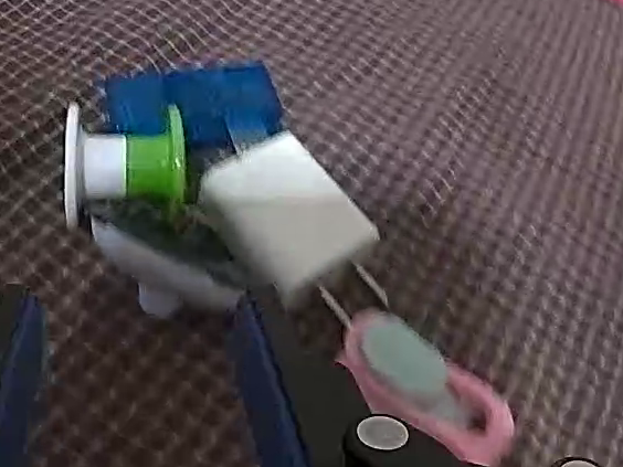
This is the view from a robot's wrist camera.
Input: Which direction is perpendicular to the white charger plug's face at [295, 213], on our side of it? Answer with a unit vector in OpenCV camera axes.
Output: x=0.22, y=-0.53, z=-0.82
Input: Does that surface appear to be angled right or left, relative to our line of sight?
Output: Right.
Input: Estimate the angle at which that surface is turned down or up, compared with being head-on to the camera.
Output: Up by 34°.
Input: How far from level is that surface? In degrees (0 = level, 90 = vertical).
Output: 5°.
